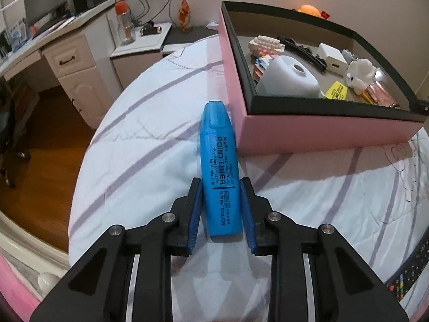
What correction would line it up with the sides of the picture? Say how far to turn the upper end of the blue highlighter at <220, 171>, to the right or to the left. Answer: turn it right by 4 deg
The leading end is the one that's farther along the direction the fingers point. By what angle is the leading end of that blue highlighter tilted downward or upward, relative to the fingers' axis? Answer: up by 51 deg
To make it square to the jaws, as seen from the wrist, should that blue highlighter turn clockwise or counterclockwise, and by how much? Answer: turn it CW by 5 deg
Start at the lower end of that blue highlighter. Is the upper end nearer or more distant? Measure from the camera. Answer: more distant
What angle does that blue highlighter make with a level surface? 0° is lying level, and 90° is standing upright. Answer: 11 deg
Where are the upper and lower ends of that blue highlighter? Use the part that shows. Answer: <215, 100> and <225, 241>
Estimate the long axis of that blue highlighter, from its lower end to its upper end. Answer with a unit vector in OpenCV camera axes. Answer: [-0.06, -0.96, 0.27]
